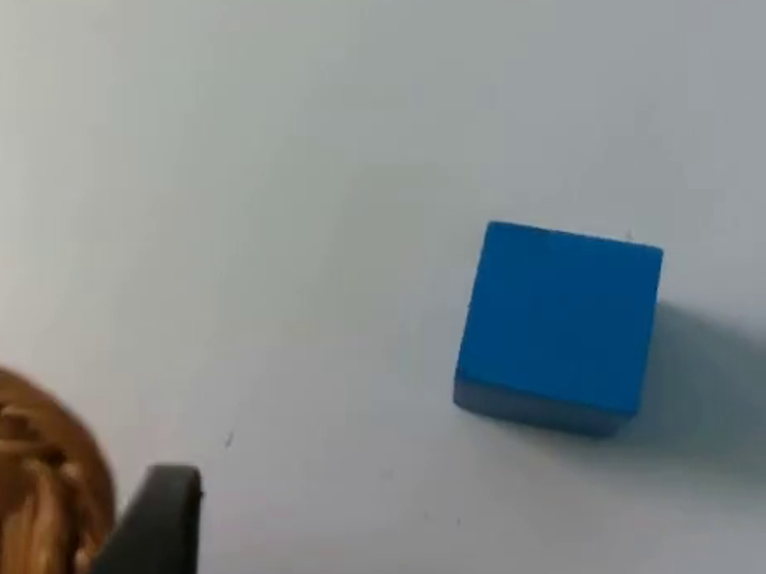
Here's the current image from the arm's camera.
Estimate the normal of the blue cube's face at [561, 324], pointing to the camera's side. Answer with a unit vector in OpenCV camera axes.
x=-0.08, y=-0.33, z=-0.94
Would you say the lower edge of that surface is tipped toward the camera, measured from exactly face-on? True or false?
True.
